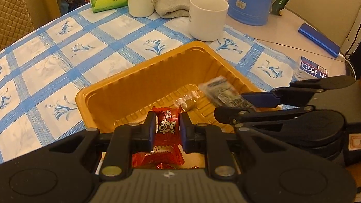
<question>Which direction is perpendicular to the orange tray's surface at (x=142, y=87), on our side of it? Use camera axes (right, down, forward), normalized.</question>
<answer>[0.60, 0.49, -0.63]</answer>
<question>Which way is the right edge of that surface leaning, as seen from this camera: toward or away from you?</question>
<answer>Away from me</answer>
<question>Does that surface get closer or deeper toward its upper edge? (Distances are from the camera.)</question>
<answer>Closer</answer>
